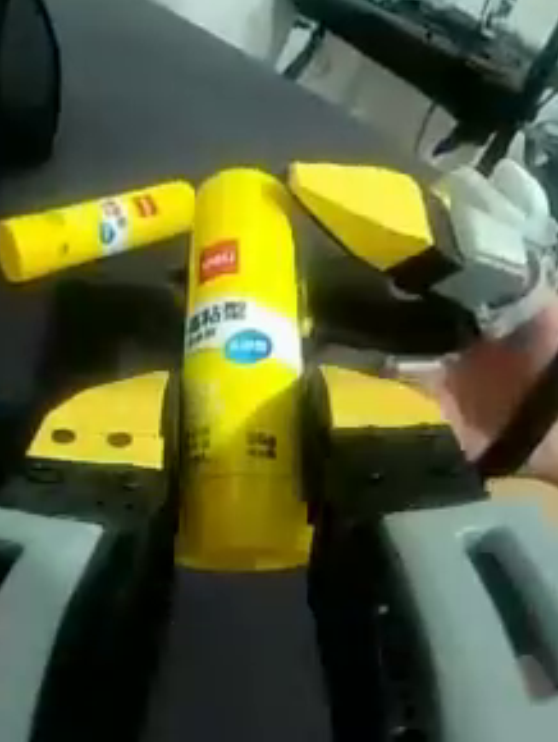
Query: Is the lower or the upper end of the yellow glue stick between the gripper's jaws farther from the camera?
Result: Upper.
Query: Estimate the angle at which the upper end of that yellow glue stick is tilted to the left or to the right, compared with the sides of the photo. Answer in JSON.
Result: {"direction": "right", "degrees": 1}
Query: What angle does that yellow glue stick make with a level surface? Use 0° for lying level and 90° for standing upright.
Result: 10 degrees.
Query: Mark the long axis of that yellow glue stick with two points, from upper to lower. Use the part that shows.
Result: column 245, row 170 and column 242, row 569
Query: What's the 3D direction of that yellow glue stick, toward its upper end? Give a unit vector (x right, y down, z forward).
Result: x=-0.03, y=-0.90, z=0.44
